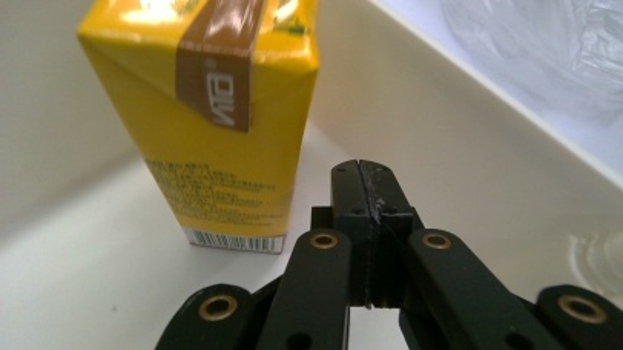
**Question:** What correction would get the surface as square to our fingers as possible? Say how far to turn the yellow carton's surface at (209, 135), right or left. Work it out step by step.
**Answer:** Normal (right, down, forward): (-0.08, 0.85, -0.52)
Fingers: (0.04, -0.27, 0.96)
Result: Turn it 5° right

